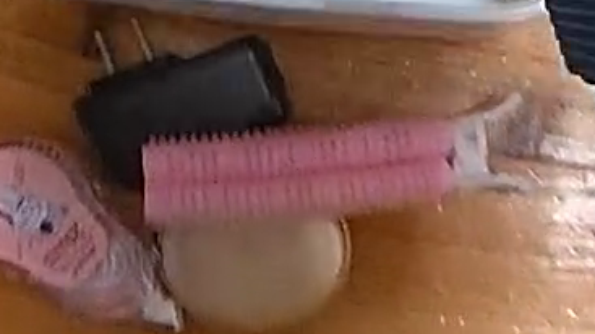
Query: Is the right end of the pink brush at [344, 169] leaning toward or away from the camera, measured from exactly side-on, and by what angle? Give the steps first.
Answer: Ends: right [545, 137]; left [142, 183]
Axis, left to right (right, down, forward): (0.98, -0.09, 0.15)
Result: 12° away
